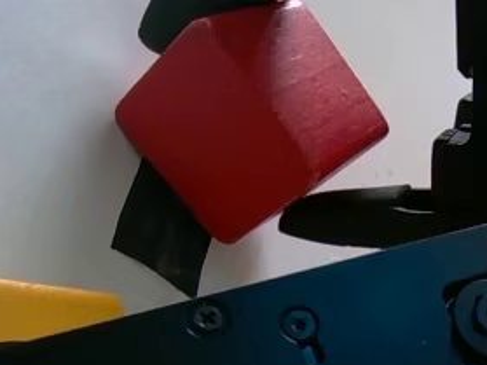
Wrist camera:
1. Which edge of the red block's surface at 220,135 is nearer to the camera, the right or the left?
right
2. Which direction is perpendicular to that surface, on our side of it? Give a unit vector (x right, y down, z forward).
[-0.46, 0.43, -0.78]
